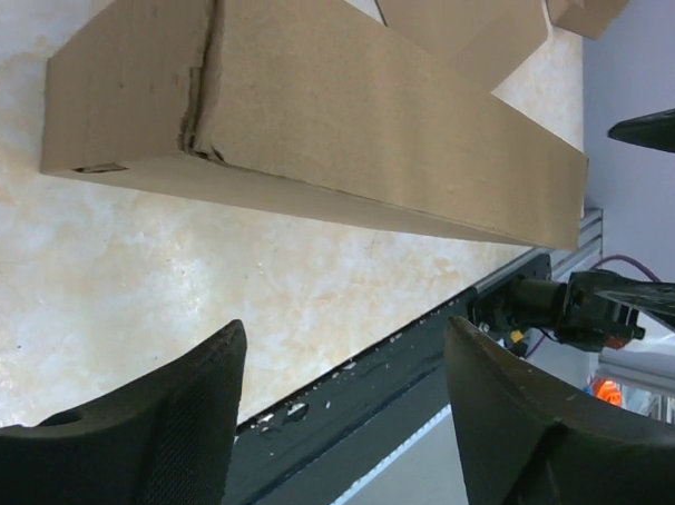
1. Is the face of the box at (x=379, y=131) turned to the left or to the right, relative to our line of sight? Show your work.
Normal (right, down, forward): (0.68, 0.07, -0.73)
Result: right
